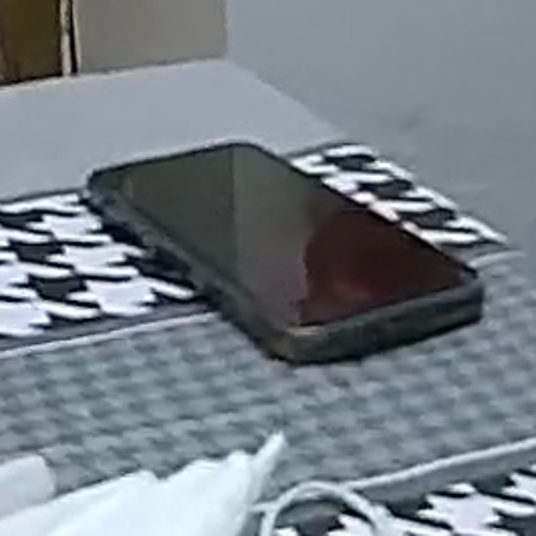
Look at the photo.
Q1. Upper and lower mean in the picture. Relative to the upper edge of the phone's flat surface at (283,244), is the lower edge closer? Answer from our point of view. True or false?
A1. true

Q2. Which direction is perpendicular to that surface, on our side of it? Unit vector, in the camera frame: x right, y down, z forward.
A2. x=-0.01, y=-0.90, z=-0.43

